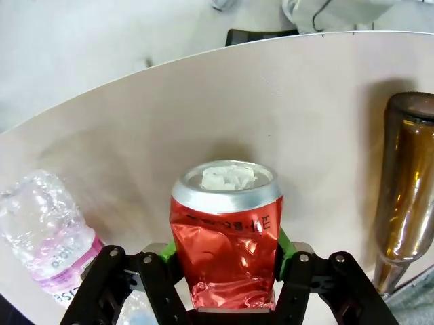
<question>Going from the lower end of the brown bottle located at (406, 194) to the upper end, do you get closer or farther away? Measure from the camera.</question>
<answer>Closer.</answer>
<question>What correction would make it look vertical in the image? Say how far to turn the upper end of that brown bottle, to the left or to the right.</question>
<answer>Turn it 5 deg left.</answer>
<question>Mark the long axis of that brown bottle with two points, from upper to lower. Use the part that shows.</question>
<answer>(405, 93) and (387, 294)</answer>
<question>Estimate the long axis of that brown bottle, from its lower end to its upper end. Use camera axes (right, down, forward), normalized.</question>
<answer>[-0.32, -0.88, -0.35]</answer>
